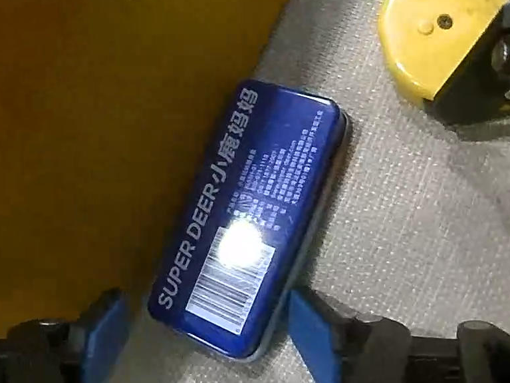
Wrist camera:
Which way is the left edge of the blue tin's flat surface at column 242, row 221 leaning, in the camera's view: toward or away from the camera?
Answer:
away from the camera
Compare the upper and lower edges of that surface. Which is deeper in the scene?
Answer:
the upper edge
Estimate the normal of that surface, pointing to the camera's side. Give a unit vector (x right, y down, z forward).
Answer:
x=-0.37, y=-0.27, z=-0.89
